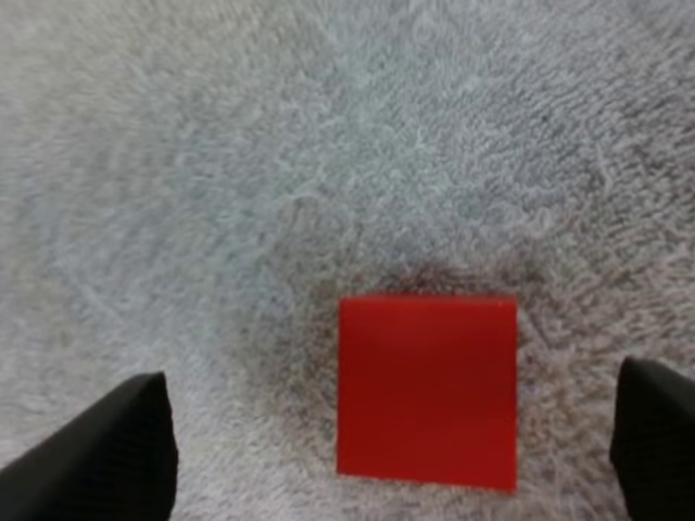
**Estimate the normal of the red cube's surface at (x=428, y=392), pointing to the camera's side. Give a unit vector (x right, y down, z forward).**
[-0.25, -0.05, -0.97]

